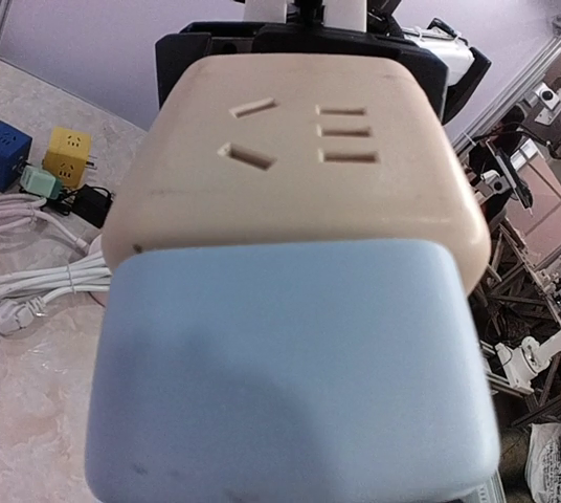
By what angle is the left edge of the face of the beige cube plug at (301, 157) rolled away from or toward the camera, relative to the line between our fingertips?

0 degrees

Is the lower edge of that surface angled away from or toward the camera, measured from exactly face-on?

toward

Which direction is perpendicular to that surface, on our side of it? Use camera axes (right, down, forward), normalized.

[-0.03, -0.63, -0.78]

